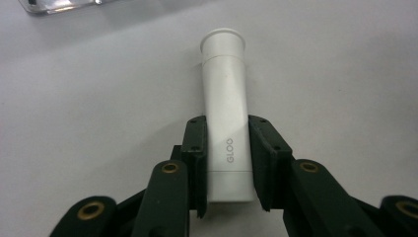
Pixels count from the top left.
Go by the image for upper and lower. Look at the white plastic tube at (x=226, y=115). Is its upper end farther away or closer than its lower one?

Farther away

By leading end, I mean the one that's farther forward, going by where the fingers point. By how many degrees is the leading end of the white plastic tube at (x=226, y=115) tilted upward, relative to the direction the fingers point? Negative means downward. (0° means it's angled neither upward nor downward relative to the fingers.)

55

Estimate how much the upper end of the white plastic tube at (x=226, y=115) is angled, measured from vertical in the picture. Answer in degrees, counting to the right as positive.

-3

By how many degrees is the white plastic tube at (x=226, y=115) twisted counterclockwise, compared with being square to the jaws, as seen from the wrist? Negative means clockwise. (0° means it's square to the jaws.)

2

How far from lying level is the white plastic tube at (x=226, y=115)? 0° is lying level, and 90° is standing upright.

9 degrees

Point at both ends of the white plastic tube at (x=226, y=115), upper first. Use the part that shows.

(x=221, y=28) and (x=231, y=201)

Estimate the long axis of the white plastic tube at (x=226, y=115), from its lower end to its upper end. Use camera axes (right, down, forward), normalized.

(-0.03, -0.95, 0.30)

